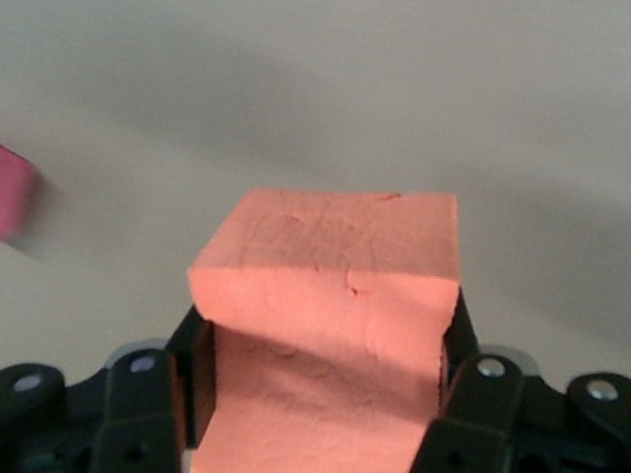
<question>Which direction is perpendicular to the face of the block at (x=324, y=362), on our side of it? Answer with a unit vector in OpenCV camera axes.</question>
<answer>[-0.15, 0.41, -0.90]</answer>
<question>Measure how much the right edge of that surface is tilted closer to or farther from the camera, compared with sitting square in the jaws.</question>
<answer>4° closer to the camera.</answer>
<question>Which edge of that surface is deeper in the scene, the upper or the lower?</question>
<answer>The lower edge.</answer>
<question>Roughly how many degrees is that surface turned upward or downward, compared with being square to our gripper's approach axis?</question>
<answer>7° downward.</answer>
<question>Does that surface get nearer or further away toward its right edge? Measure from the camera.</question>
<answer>Nearer.</answer>
